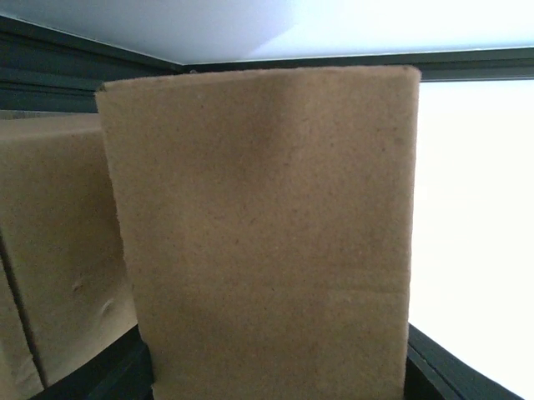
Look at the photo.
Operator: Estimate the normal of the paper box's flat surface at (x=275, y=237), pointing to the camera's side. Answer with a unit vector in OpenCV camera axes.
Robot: (-0.15, 0.23, -0.96)
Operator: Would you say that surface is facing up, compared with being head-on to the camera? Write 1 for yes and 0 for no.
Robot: 0
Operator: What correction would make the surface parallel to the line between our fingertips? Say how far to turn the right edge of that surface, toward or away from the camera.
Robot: Turn it away from the camera by 8 degrees.
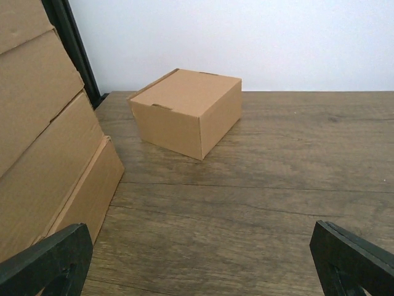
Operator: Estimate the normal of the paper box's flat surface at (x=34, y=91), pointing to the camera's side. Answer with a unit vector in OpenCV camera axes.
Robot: (0.99, -0.08, -0.14)
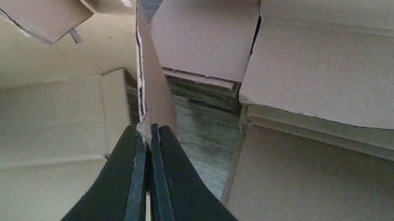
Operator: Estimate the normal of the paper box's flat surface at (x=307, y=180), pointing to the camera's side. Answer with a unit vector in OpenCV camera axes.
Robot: (-0.05, -0.61, -0.79)
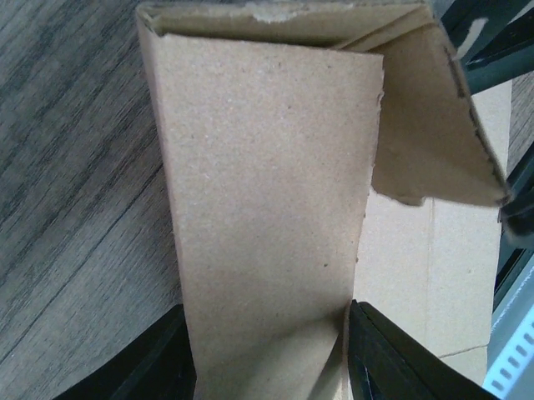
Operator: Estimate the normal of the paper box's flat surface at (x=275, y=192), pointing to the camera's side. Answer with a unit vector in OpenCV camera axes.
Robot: (0.48, 0.24, -0.84)
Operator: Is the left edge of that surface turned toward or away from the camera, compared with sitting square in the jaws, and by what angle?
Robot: Toward the camera by 30 degrees.
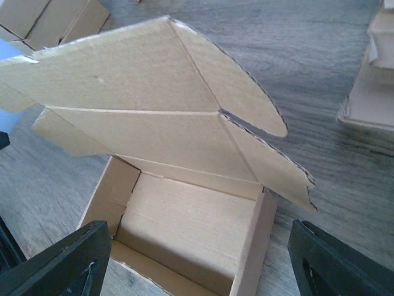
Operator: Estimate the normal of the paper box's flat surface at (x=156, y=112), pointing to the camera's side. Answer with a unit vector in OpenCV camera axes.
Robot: (-0.35, 0.87, -0.35)
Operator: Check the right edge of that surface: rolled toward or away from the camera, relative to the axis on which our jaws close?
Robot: Toward the camera.
